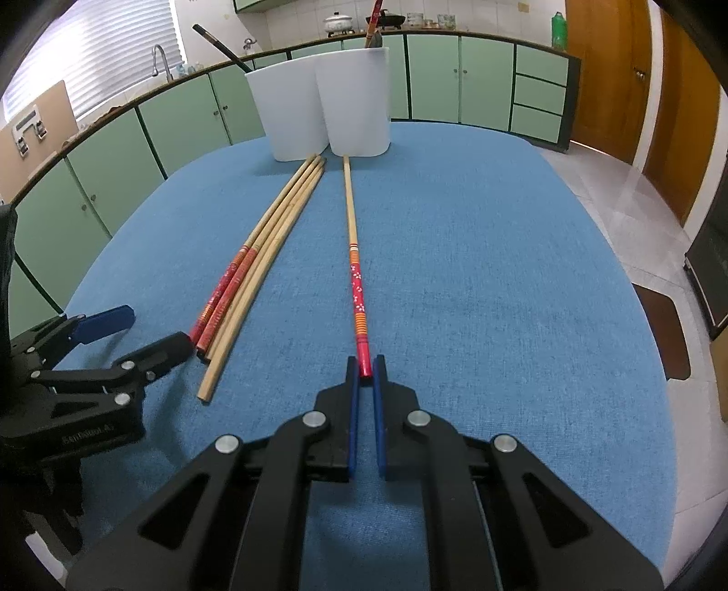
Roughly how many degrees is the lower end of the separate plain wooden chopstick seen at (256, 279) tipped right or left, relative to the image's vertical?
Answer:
27° left.
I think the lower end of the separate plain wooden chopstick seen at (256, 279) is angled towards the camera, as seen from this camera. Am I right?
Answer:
Yes.
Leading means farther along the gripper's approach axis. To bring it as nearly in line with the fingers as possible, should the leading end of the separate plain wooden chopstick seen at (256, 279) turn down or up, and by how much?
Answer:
Turn it 38° down.
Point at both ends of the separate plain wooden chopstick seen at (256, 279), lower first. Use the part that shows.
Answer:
(203, 401) and (325, 164)
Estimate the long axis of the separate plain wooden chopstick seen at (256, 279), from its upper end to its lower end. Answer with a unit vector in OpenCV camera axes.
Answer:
x=-0.18, y=0.78, z=-0.59
